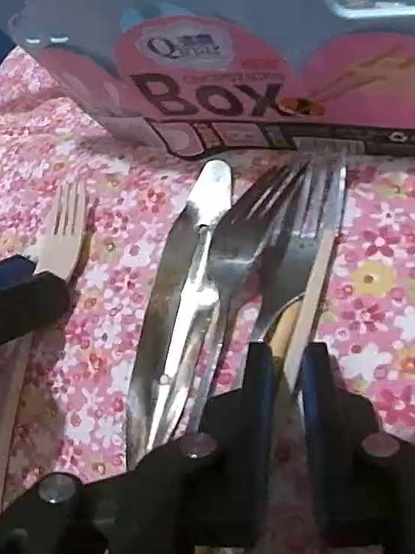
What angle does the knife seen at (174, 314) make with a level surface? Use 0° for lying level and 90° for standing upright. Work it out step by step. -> Ends: upper (214, 158); lower (142, 471)
Axis, lower to upper (right, down, forward): [0.21, -0.93, 0.31]
Up: [-0.44, -0.41, -0.80]
Result: 2°
